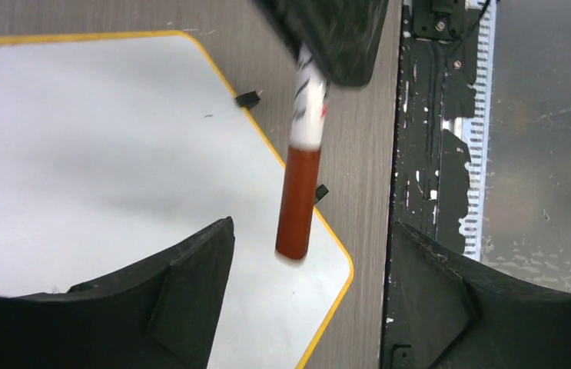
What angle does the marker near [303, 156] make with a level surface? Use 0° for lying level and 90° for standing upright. 17 deg
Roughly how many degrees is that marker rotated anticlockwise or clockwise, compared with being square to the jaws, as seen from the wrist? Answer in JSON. {"direction": "clockwise", "degrees": 10}
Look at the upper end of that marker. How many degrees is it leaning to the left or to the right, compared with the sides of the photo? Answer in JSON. {"direction": "right", "degrees": 8}
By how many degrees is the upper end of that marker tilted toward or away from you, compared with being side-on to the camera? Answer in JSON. {"direction": "toward", "degrees": 15}
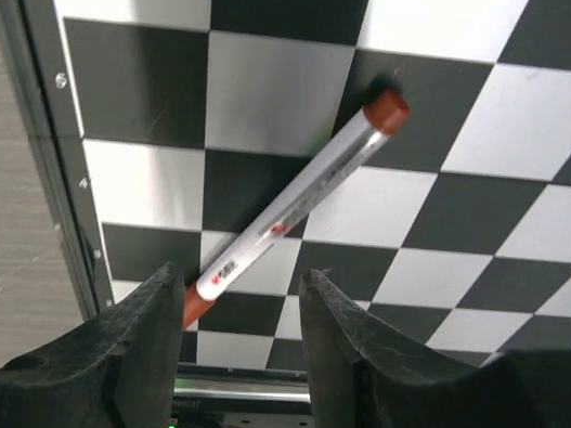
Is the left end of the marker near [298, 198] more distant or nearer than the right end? more distant
